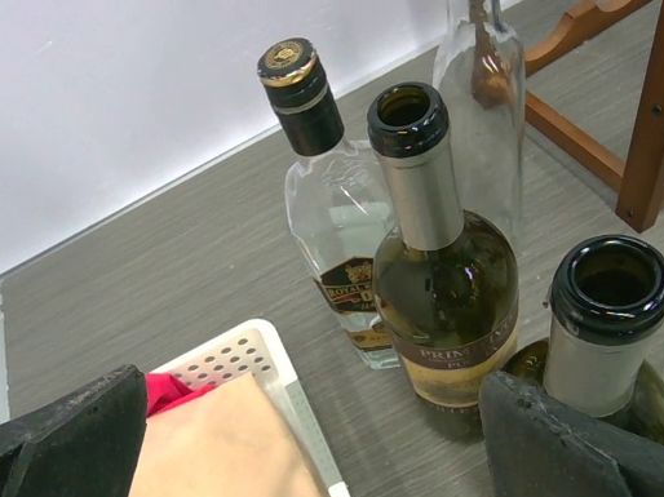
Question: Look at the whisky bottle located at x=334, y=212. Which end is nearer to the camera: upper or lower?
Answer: upper

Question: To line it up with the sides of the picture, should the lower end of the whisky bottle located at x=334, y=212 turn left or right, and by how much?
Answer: turn it left by 13 degrees

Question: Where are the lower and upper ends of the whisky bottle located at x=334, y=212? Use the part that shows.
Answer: x=370, y=373 and x=293, y=37

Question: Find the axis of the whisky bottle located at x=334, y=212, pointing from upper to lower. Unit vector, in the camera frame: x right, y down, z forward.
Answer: [0.18, 0.70, 0.69]

